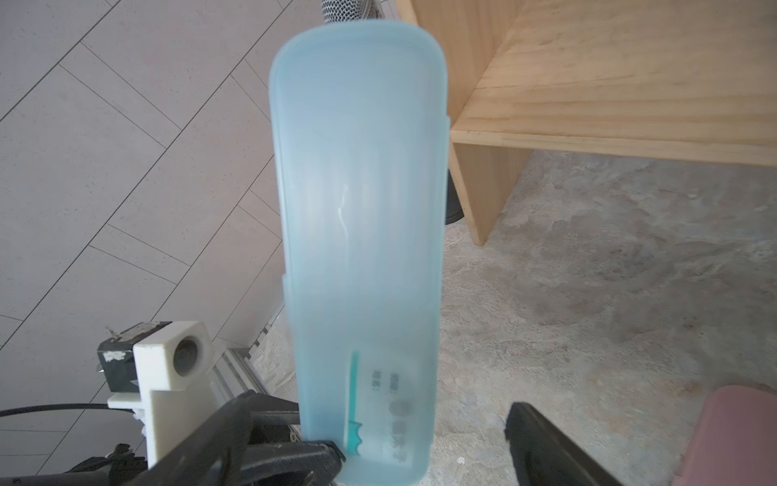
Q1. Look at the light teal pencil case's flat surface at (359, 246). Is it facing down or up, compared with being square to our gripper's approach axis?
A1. up

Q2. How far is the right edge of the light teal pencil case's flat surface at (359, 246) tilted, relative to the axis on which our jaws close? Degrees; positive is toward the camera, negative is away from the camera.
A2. 5

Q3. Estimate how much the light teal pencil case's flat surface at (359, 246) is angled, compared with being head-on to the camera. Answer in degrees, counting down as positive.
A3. 14

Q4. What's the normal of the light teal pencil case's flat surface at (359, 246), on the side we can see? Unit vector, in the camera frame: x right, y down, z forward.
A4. (-0.06, 0.23, -0.97)

